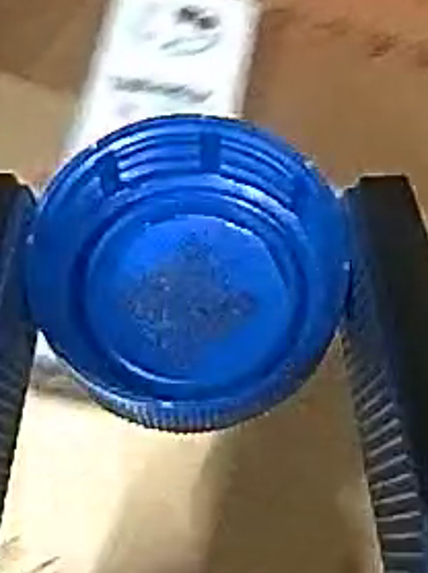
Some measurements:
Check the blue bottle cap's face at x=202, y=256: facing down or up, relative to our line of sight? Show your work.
Normal (right, down, forward): x=-0.01, y=-0.20, z=-0.98
Result: up

